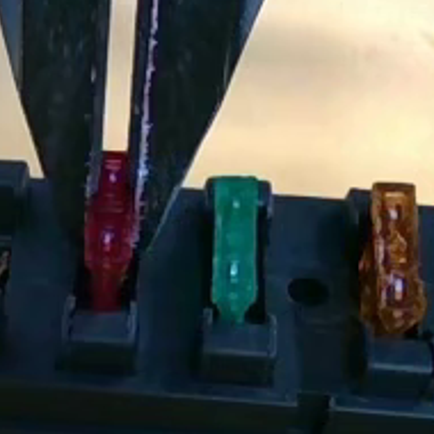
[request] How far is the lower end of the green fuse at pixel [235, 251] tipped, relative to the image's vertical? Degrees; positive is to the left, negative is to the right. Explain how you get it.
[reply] Ends: lower [233, 323]; upper [237, 176]
Result: 1
